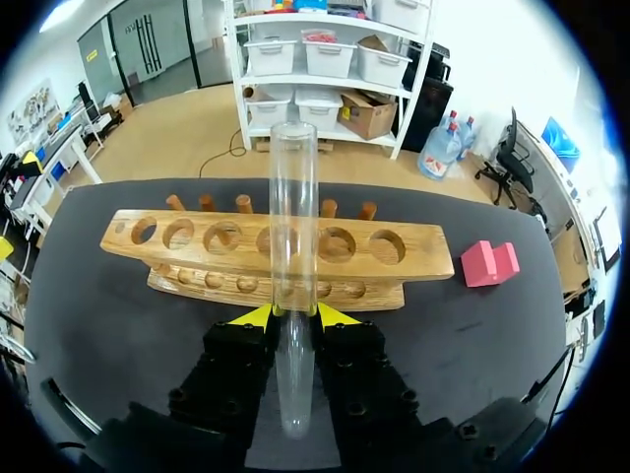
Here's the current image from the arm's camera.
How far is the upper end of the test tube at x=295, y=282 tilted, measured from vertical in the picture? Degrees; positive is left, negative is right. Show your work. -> Ends: upper x=296, y=122; lower x=296, y=438
Result: 0
